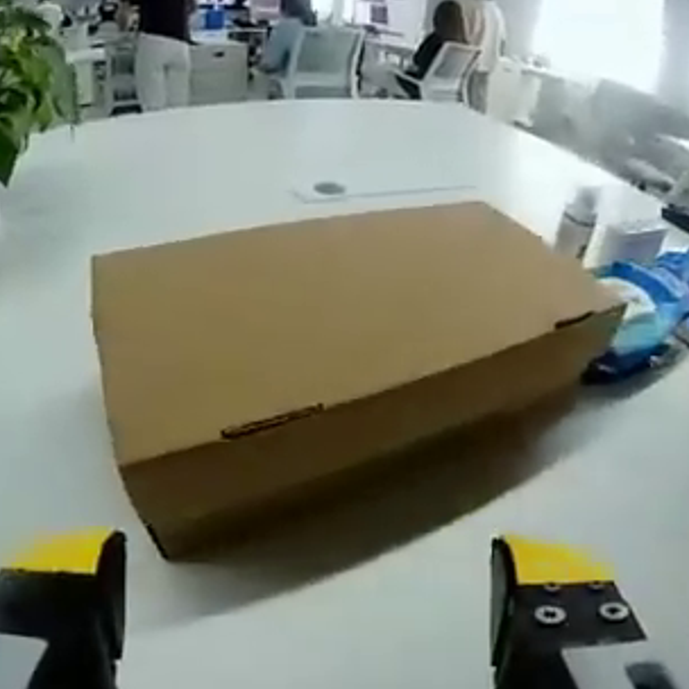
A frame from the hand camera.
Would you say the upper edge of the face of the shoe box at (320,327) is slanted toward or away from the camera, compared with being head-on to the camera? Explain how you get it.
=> Normal (right, down, forward): x=0.09, y=-0.76, z=-0.65
Result: Away.
